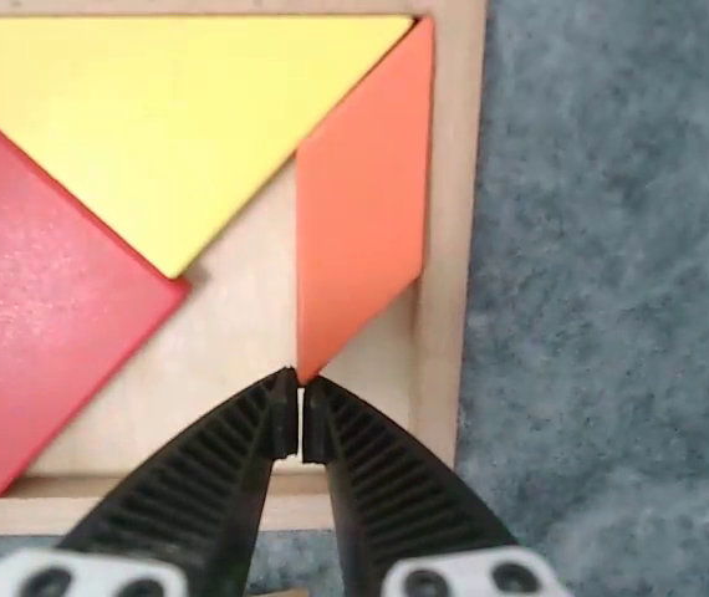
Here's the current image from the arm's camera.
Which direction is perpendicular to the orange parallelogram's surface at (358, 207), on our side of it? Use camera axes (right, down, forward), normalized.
[0.09, 0.26, -0.96]
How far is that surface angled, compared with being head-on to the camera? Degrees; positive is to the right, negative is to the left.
5
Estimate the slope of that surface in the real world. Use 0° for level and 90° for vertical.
1 degree
